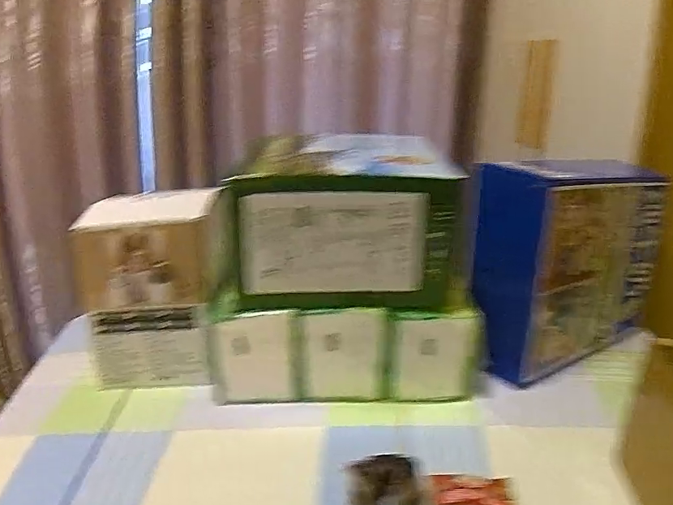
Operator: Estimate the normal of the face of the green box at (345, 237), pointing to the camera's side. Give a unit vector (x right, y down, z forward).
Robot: [0.01, 0.30, -0.95]
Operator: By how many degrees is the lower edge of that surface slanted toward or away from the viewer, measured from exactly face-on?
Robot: 16° away
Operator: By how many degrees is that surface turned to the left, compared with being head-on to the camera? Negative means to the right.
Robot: -1
